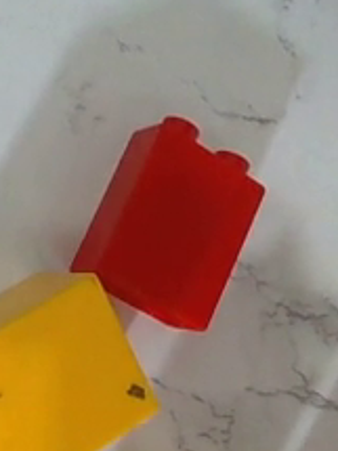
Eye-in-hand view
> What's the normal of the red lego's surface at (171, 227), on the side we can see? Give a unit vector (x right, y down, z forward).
x=0.48, y=-0.04, z=-0.88
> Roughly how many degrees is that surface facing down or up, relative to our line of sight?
2 degrees up.
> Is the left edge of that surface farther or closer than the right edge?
Closer.
